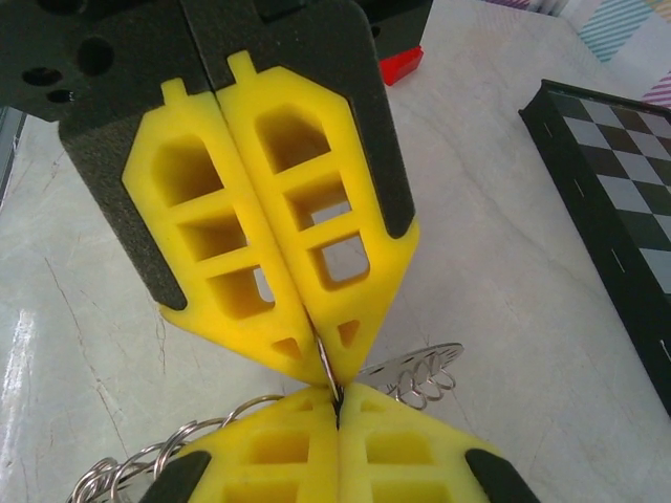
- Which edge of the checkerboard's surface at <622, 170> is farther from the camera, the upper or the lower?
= Upper.
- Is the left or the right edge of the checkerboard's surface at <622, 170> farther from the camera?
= Right.
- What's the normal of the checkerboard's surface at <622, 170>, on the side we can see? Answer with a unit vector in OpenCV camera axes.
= (0.26, -0.55, -0.79)
